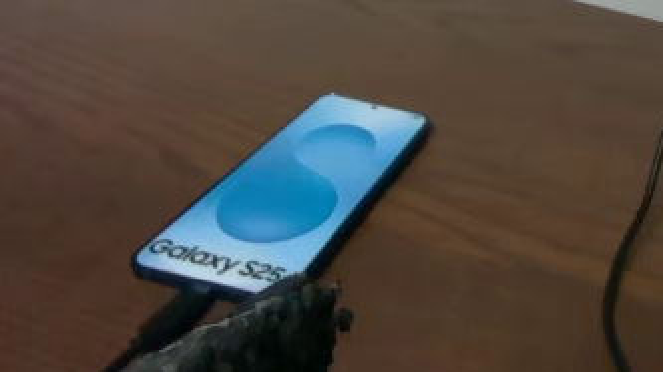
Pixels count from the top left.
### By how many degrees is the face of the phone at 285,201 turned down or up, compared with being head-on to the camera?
up by 49 degrees

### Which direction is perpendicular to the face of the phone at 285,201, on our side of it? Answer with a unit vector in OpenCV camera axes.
[-0.07, -0.77, -0.64]

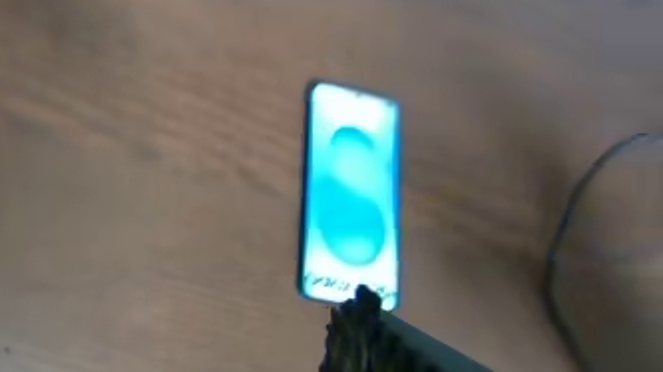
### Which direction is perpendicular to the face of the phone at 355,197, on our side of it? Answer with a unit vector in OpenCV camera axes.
[0.60, -0.15, -0.78]

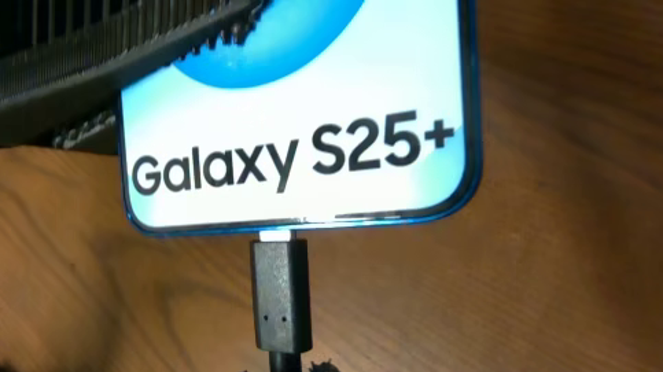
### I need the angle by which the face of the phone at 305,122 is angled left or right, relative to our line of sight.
left by 20 degrees

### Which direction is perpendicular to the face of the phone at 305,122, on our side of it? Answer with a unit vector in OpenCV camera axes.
[-0.29, -0.04, -0.96]

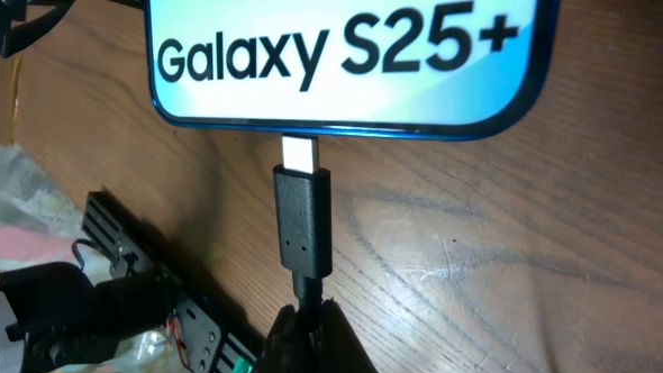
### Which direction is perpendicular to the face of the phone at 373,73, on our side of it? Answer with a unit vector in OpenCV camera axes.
[-0.36, 0.19, -0.91]

